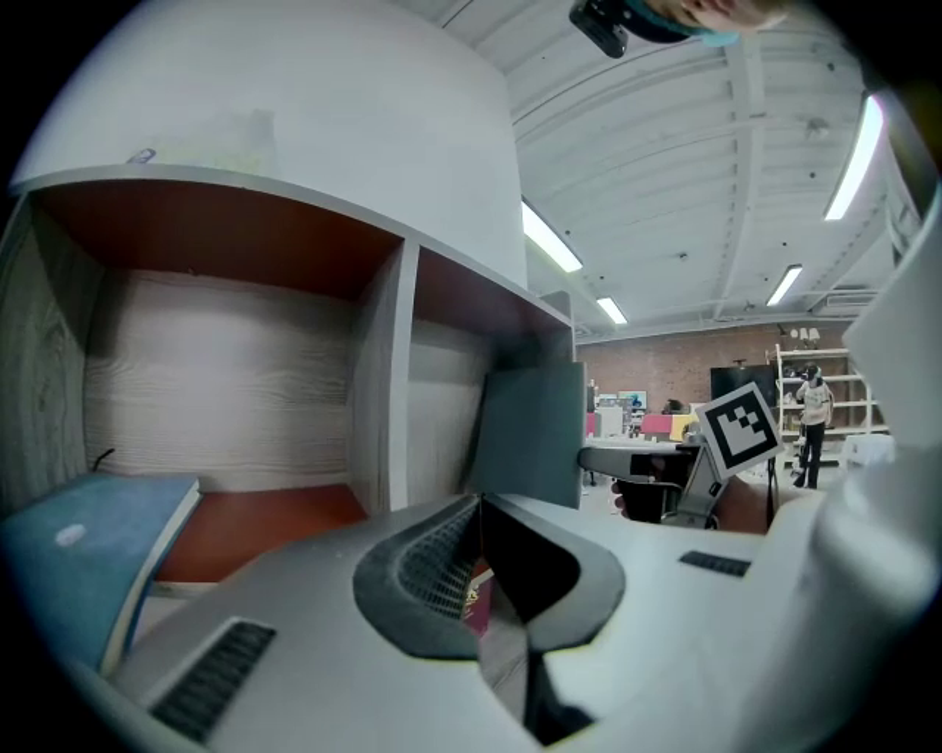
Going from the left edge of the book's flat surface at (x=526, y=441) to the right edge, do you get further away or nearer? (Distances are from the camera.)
Nearer
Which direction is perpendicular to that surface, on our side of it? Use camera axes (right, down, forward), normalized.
[-0.64, -0.31, -0.70]
